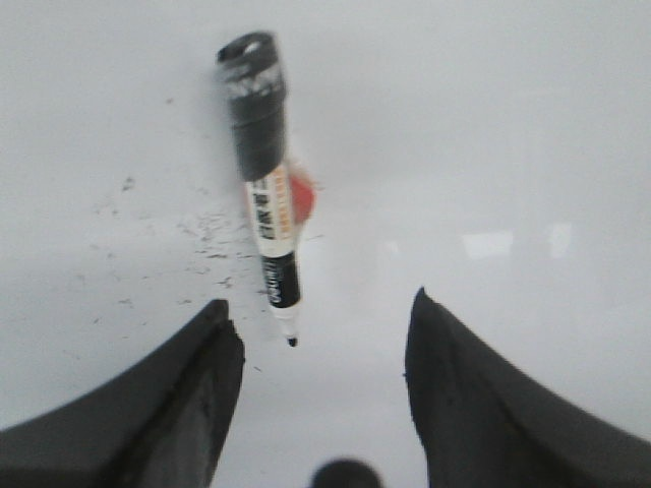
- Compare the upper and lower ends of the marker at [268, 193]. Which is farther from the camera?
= The lower end
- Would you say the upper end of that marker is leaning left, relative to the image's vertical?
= Yes
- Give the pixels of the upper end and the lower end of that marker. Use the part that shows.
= [245, 33] and [291, 346]
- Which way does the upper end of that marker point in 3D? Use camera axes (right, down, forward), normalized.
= [-0.06, -0.79, -0.62]
